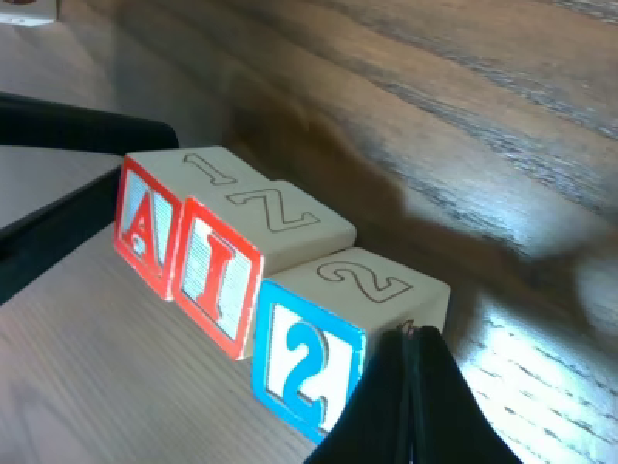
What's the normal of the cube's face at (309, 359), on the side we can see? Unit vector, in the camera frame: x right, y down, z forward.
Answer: [-0.70, 0.15, -0.69]
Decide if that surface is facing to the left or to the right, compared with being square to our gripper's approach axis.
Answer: To the left
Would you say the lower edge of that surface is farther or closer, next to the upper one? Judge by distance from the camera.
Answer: Farther
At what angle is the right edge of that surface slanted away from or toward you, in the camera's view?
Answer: 47 degrees toward me
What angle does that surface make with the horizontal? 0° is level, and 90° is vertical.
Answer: 2 degrees
